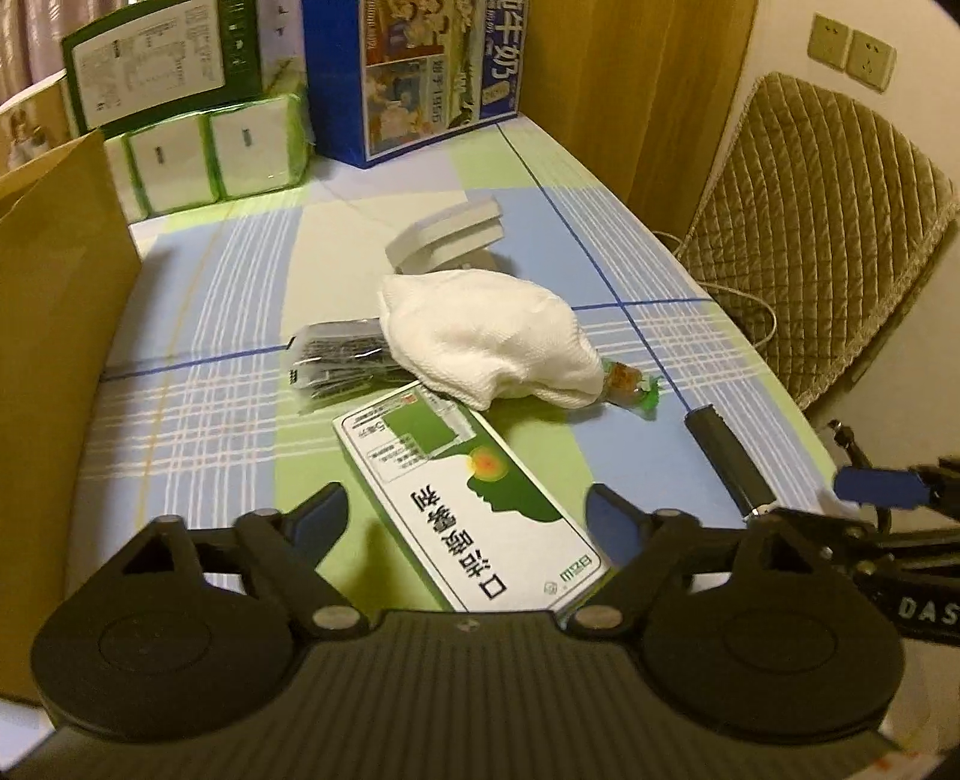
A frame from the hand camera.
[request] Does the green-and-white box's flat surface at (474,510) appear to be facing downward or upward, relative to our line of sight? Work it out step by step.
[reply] Normal (right, down, forward): (0.08, -0.66, -0.75)
Result: upward
